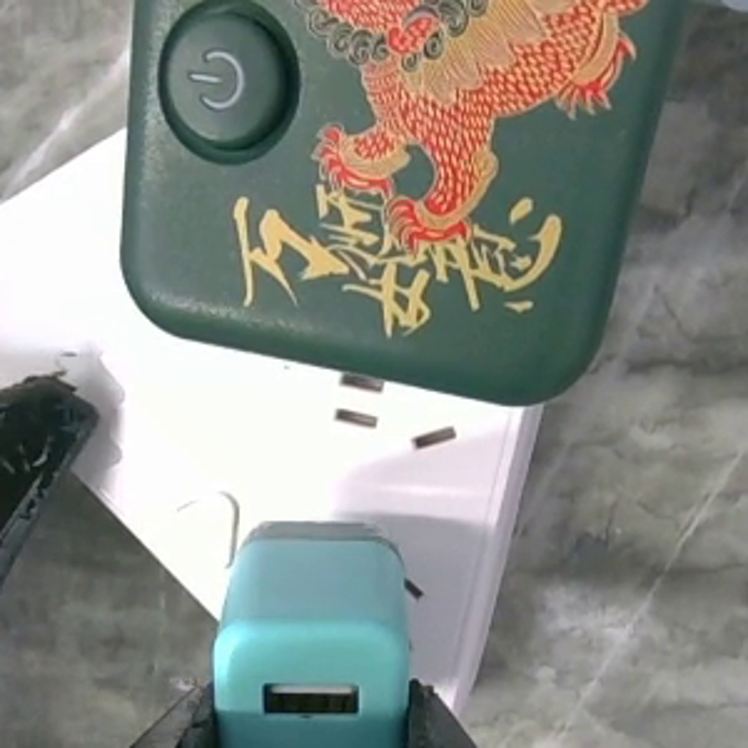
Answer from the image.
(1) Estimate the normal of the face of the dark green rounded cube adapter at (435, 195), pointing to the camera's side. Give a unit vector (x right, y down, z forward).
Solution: x=-0.18, y=0.17, z=-0.97
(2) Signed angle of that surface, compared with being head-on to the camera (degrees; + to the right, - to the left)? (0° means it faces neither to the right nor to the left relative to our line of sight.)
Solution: -7
